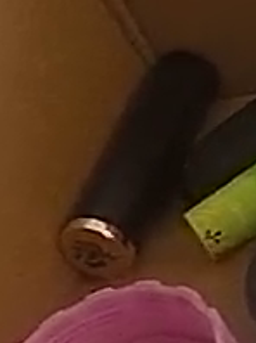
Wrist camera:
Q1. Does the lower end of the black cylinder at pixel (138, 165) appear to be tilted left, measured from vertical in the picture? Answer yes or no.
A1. yes

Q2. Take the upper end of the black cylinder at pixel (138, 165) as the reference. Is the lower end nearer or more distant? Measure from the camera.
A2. nearer

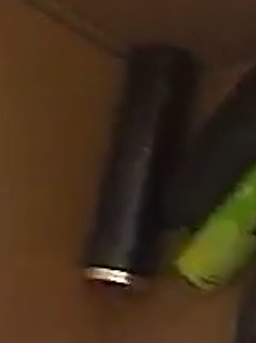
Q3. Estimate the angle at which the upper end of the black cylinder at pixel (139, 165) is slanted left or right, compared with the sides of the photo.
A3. 13° right

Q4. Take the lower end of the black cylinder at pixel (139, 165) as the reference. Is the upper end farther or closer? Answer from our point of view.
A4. farther

